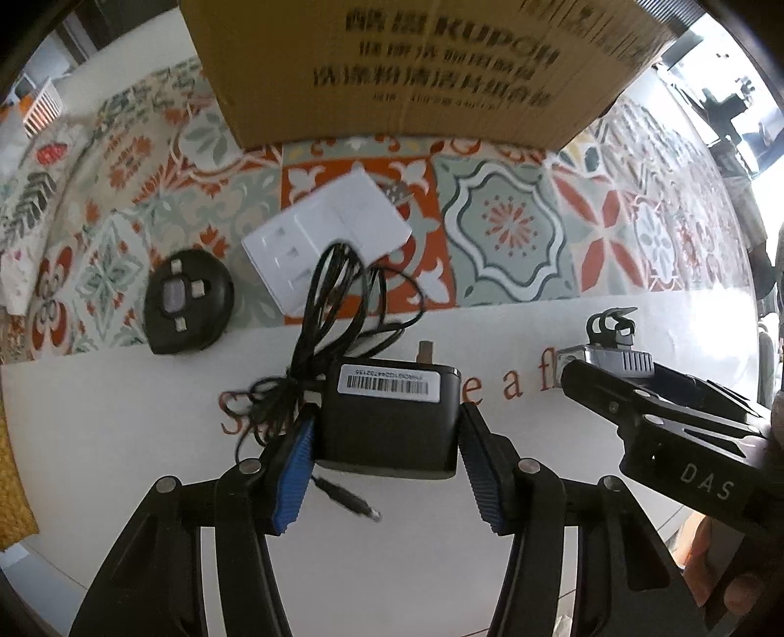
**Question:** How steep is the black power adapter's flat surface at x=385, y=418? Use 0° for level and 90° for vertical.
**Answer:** 14 degrees

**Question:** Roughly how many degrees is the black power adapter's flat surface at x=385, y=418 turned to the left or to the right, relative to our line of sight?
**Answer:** left by 1 degree

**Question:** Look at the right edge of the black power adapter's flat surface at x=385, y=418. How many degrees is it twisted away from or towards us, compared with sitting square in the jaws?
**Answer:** towards by 1 degree

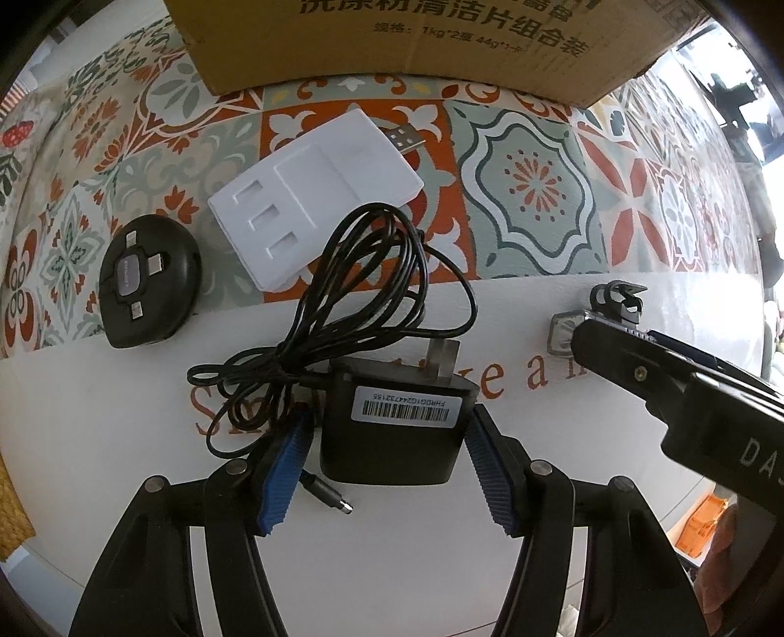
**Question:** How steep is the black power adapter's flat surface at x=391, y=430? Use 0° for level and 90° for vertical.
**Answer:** 9 degrees

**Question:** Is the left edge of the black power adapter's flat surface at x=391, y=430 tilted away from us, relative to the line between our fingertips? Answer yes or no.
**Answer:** no

